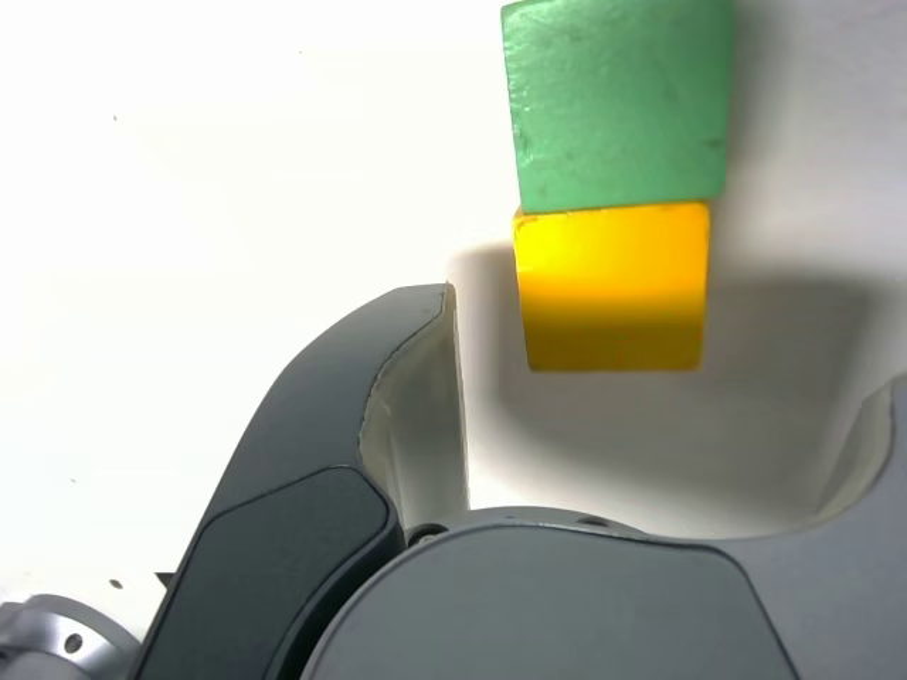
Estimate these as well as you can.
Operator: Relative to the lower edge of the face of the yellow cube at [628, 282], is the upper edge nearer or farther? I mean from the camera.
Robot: Nearer.
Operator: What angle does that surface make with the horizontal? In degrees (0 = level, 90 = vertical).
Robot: 5 degrees.
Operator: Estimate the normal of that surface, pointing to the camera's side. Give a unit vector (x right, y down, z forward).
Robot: x=-0.25, y=0.41, z=-0.88
